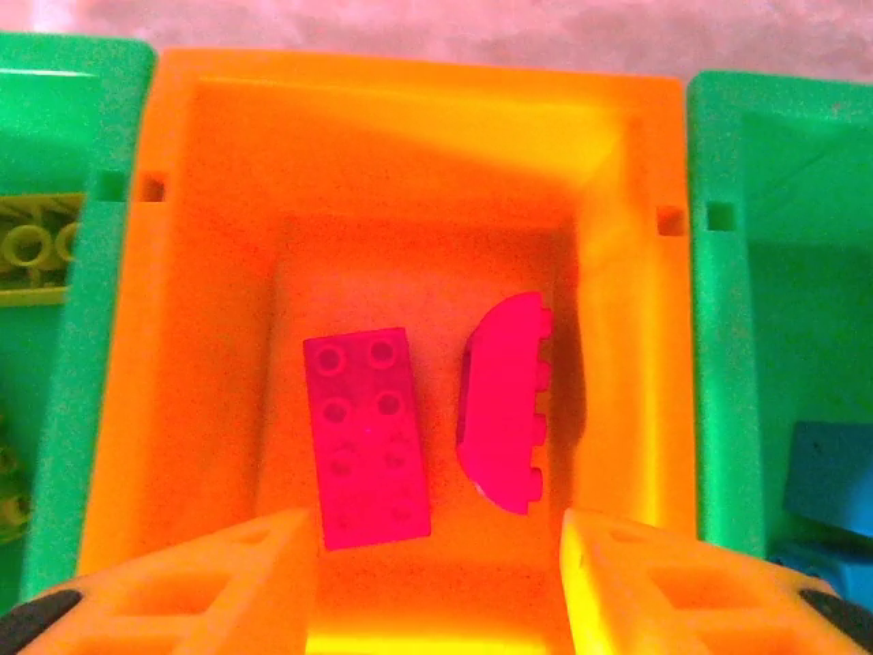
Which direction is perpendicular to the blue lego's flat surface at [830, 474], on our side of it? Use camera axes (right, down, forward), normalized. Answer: [-0.96, -0.28, -0.04]
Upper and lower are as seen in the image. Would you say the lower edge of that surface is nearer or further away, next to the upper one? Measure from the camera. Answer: Nearer
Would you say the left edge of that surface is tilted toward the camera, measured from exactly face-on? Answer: No
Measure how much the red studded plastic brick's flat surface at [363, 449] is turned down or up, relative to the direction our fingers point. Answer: 34° up
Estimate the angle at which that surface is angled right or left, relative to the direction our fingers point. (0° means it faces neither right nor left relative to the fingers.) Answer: 3° right
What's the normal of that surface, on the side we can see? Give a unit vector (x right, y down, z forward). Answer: [0.05, -0.15, -0.99]
